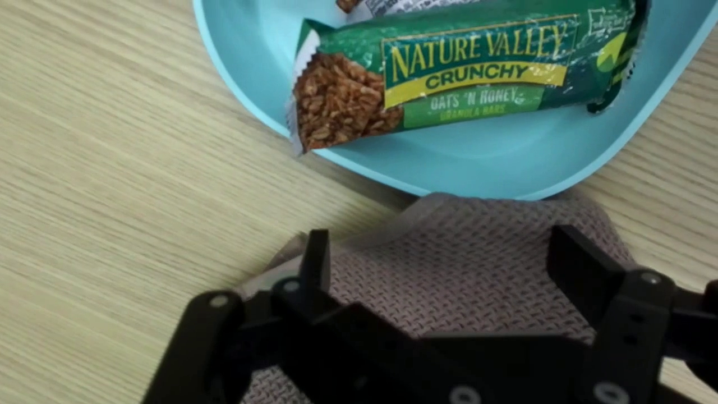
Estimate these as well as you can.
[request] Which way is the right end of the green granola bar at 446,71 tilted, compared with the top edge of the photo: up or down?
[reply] up
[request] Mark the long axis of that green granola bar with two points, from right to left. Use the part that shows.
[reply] 646,43 and 282,94
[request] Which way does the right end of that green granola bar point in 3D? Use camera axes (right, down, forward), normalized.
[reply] (0.99, -0.14, -0.02)
